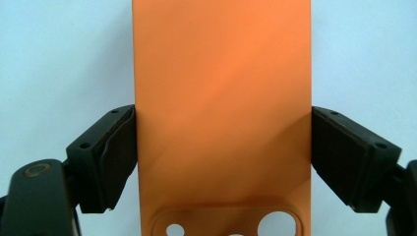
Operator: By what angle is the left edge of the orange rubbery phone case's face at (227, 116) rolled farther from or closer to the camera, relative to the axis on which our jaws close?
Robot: Closer by 1 deg
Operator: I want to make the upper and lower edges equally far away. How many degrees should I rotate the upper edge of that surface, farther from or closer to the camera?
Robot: Turn it farther from the camera by 2 deg
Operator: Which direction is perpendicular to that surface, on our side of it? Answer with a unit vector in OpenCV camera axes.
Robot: [0.02, 0.05, -1.00]
